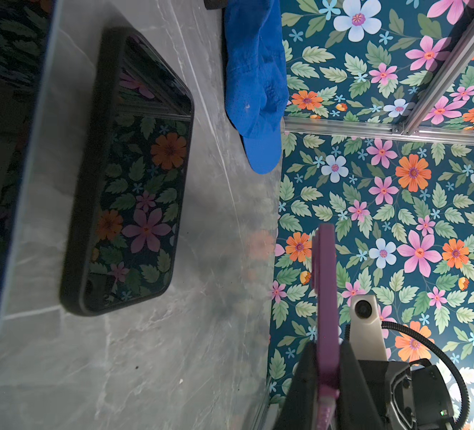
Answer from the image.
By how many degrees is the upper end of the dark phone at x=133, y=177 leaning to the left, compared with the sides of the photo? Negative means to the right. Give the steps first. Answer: Ends: upper x=149, y=36; lower x=118, y=312
Result: -6
